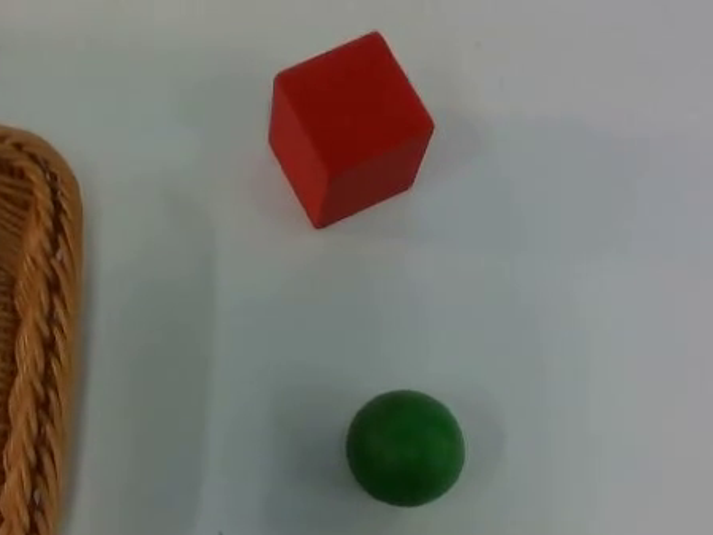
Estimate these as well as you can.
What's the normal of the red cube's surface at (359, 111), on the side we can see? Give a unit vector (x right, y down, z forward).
x=0.12, y=-0.44, z=-0.89

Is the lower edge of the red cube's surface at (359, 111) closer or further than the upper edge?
Closer.

